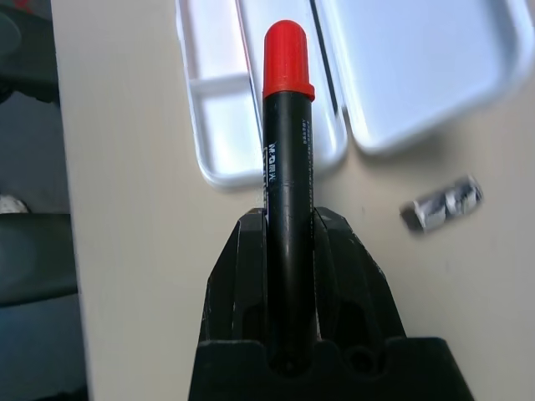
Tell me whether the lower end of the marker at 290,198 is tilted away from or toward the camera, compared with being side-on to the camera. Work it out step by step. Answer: Ends: lower 295,375; upper 285,20
Axis, upper to lower (right, down, forward): x=0.01, y=0.98, z=-0.20
Result: toward
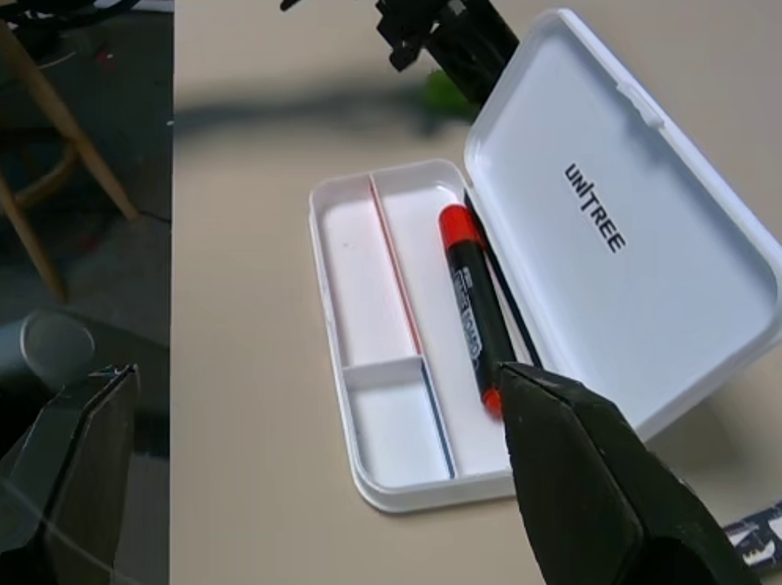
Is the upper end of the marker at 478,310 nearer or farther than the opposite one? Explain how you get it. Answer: Ends: upper 453,205; lower 503,416
Axis, lower to upper (right, down, forward): x=-0.10, y=-0.74, z=0.67
Result: farther
